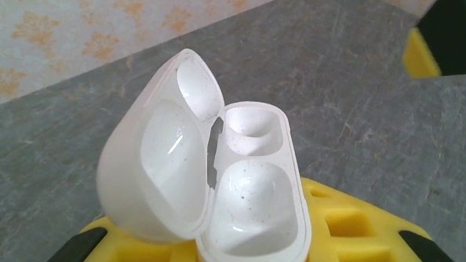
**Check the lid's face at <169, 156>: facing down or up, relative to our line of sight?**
up

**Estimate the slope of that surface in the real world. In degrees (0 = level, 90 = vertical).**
61 degrees

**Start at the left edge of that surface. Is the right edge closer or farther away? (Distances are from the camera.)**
farther away

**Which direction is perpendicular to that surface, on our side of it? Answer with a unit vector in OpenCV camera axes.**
[0.86, -0.38, -0.35]

